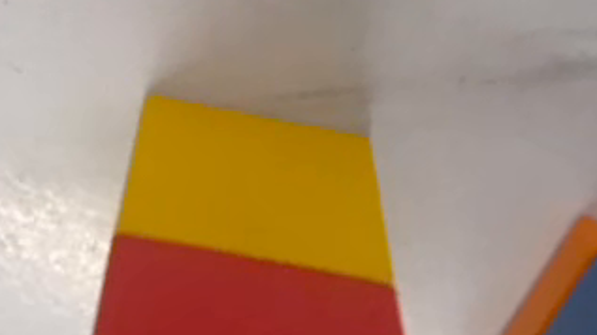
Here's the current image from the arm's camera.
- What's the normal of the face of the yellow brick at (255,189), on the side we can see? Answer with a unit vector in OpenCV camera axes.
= (0.19, -0.90, -0.38)
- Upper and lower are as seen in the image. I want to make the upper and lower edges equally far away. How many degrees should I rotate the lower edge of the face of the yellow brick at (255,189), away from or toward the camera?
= Turn it 66 degrees away from the camera.
